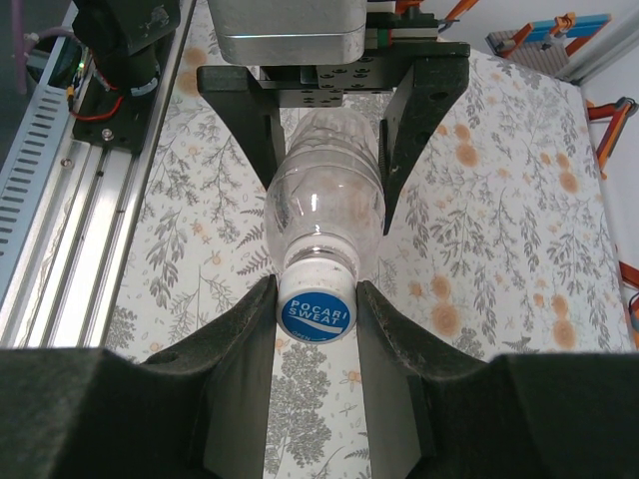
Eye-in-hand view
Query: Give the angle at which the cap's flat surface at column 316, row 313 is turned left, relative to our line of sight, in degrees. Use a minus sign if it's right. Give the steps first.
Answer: Normal (right, down, forward): [-0.05, 0.48, -0.88]
Result: 4
